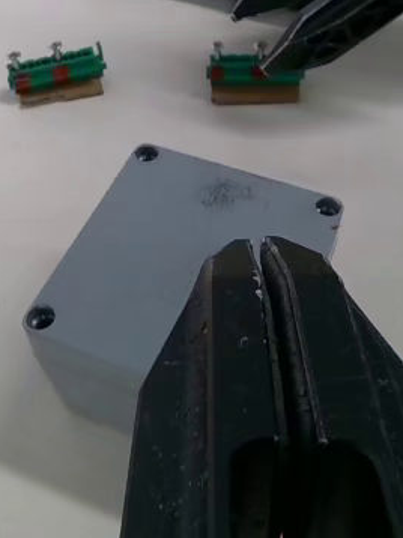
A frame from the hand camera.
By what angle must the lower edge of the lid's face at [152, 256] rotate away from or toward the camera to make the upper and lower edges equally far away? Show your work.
Normal (right, down, forward): [0.00, -0.56, -0.83]
Result: turn it 35° away from the camera
